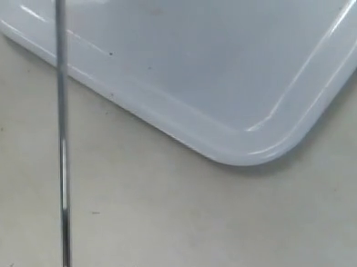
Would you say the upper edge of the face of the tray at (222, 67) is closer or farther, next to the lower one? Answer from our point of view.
Farther.

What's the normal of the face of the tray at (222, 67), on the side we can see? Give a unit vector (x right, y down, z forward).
[-0.13, -0.10, -0.99]

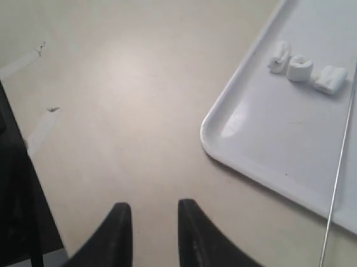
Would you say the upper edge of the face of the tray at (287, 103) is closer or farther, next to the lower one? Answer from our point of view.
Farther.

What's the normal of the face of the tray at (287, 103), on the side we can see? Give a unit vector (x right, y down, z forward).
[-0.18, -0.40, -0.90]

